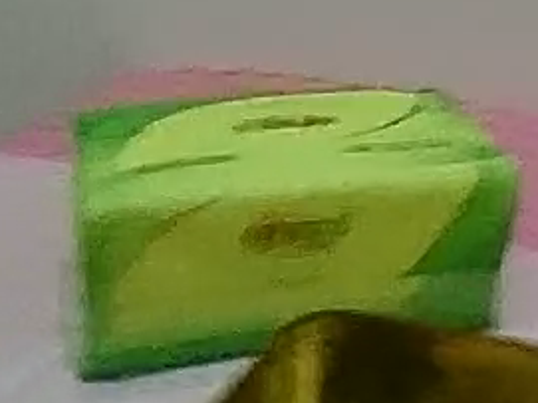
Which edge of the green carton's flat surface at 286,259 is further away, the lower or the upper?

Lower.

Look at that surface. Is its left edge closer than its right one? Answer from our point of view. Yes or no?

Yes.

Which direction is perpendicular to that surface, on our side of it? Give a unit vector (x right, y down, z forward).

[0.15, 0.34, -0.93]

